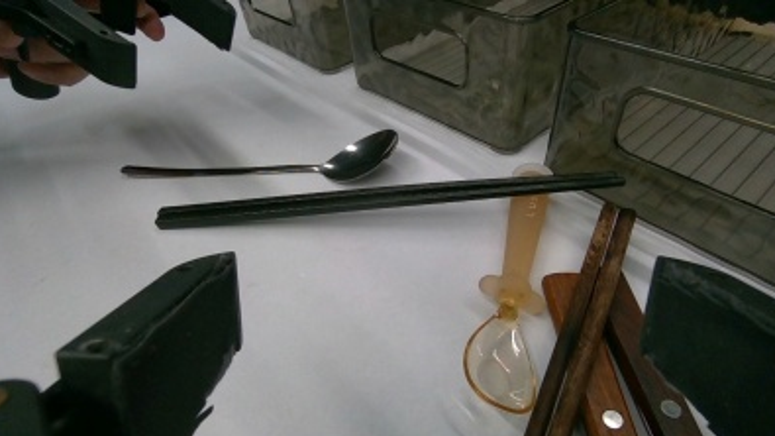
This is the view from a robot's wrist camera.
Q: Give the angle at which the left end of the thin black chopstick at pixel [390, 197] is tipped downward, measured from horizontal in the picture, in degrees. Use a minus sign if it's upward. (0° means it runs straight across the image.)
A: 5
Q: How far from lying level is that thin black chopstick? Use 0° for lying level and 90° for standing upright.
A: 4 deg
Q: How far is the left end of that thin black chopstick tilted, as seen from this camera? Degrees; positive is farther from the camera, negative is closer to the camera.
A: 14
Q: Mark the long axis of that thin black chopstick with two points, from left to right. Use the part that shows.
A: [157, 218] and [622, 176]
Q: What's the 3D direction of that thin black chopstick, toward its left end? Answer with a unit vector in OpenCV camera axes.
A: [-0.98, 0.08, 0.19]
